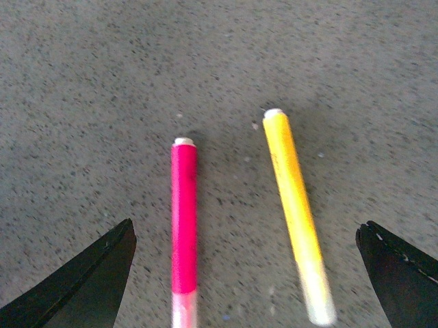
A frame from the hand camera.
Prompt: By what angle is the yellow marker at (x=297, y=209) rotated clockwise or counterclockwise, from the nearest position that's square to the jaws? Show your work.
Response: Ends: upper (x=272, y=109); lower (x=325, y=326)
Axis, lower to upper (right, down, forward): (-0.20, -0.96, 0.18)
Fingers: (0.00, -0.49, 0.87)
Result: 16 degrees CCW

